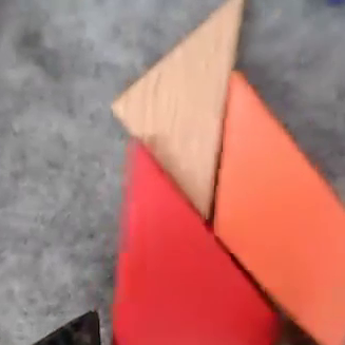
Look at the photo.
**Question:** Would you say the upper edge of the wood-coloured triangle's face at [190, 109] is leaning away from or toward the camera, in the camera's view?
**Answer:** Toward.

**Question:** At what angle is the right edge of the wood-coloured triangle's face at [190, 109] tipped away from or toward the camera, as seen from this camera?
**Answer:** 3° away.

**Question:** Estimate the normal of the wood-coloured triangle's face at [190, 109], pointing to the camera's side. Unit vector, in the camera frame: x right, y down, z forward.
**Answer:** x=0.02, y=0.27, z=-0.96

